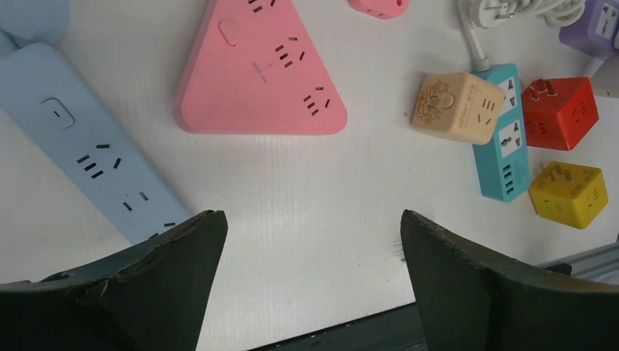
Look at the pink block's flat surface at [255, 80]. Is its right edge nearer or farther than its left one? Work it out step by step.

Normal (right, down, forward): [0.50, 0.10, -0.86]
Result: Farther

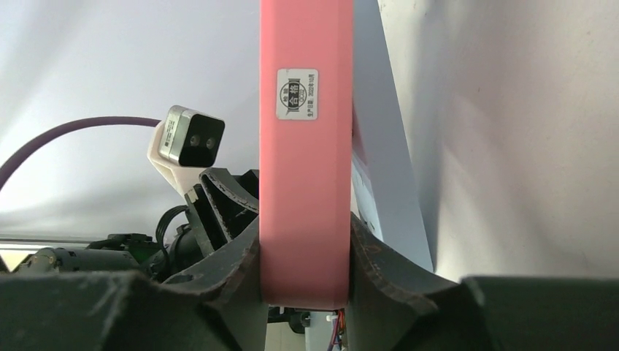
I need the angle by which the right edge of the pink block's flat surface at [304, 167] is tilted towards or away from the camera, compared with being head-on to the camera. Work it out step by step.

Normal (right, down, forward): [-0.05, 0.07, -1.00]
Result: Towards the camera by 4°

